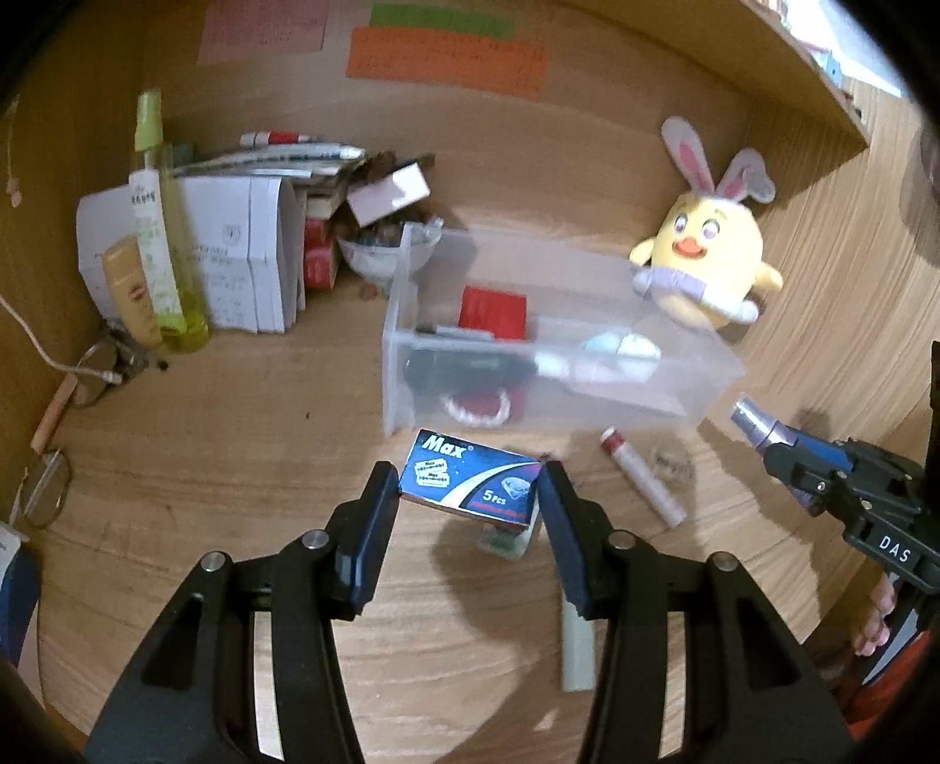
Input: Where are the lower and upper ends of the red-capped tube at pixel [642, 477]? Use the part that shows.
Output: [679, 524] and [604, 431]
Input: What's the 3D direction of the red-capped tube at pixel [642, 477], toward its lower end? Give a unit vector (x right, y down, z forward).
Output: (0.53, 0.70, -0.48)
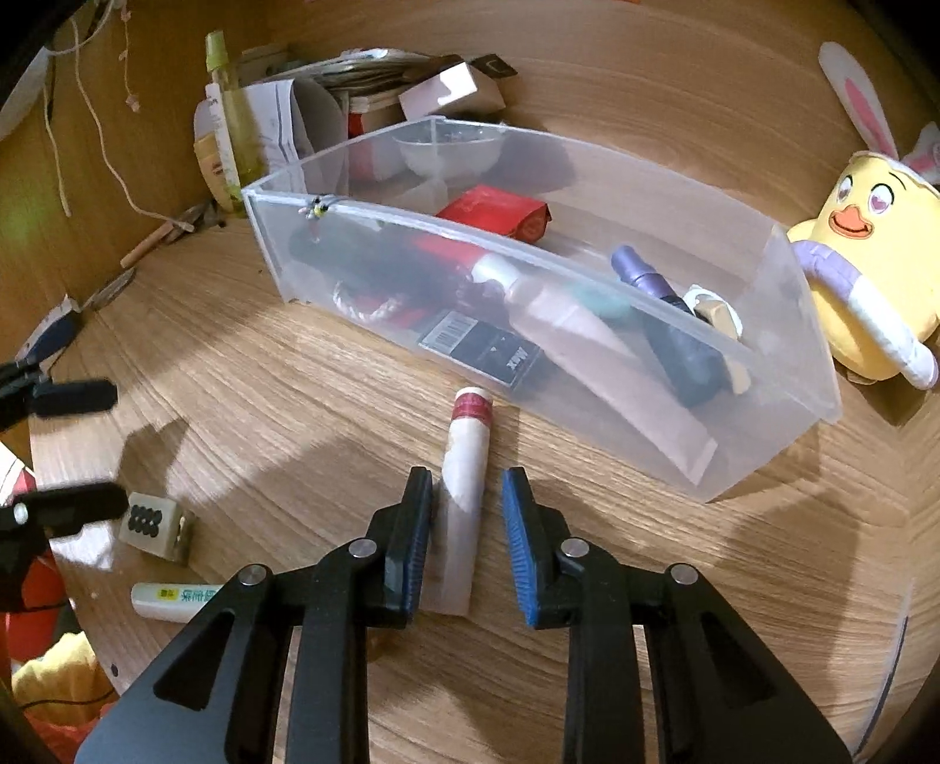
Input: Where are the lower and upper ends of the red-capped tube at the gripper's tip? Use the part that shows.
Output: [444, 615] and [476, 387]
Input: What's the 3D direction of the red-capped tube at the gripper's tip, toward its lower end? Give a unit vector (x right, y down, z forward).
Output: (-0.12, 0.79, -0.60)
